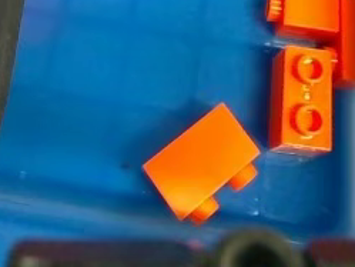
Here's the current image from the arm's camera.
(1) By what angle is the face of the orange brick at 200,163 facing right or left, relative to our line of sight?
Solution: right by 6°
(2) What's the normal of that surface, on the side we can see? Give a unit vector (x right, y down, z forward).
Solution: (0.07, -0.12, -0.99)
